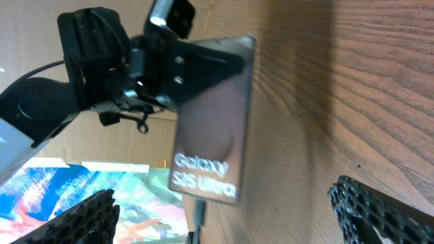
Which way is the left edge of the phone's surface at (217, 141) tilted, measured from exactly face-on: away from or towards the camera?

away from the camera

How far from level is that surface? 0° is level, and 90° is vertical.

44 degrees

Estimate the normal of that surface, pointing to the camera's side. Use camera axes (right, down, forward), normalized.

[-0.42, -0.12, -0.90]

